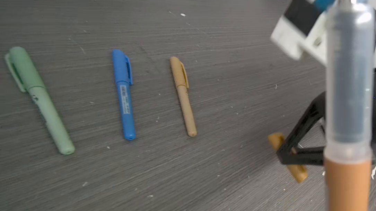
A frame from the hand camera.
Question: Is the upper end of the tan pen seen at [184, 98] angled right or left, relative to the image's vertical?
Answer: left

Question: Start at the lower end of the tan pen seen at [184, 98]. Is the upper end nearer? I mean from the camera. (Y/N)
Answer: N

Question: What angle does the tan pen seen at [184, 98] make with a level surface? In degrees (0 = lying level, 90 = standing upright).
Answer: 2 degrees

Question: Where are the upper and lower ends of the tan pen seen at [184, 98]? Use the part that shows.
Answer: [175, 56] and [192, 136]

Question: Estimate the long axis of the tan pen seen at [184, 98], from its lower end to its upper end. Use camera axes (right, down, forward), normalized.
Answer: (-0.12, -0.74, 0.66)

